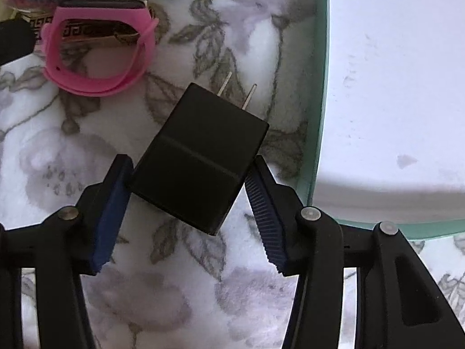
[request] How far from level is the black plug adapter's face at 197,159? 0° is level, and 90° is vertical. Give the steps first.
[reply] Normal (right, down, forward): [0.18, -0.03, -0.98]
Up: [-0.01, 0.12, -0.99]
Result: 14°
